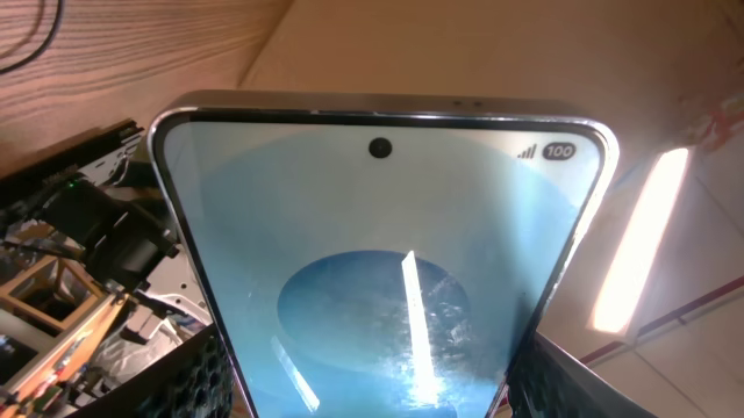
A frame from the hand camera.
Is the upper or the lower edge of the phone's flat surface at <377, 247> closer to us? the upper edge
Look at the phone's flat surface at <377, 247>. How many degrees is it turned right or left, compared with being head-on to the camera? 1 deg left
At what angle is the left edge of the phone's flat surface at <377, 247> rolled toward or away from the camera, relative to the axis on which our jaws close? 1 deg away from the camera
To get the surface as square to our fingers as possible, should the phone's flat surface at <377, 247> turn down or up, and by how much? turn it 5 deg up
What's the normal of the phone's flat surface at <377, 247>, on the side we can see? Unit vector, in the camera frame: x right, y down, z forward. [-0.02, 0.51, -0.86]
